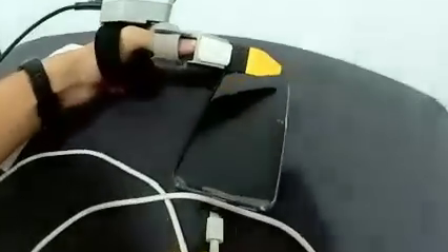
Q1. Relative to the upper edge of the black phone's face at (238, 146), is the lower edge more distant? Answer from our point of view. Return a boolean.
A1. false

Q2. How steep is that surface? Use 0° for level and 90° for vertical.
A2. 2°

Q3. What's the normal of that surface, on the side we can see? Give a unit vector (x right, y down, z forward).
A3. (0.10, -0.72, -0.69)

